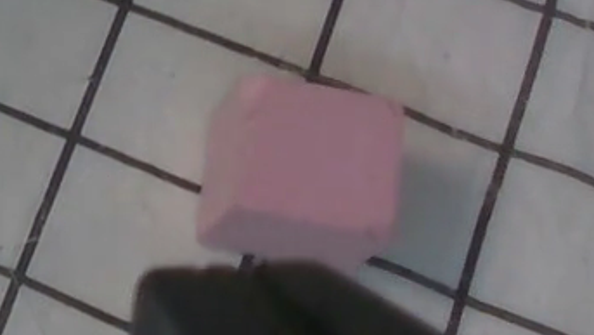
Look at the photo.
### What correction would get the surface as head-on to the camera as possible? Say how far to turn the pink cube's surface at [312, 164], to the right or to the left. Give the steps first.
Normal (right, down, forward): x=0.29, y=-0.27, z=-0.92
Result: Turn it 18° left

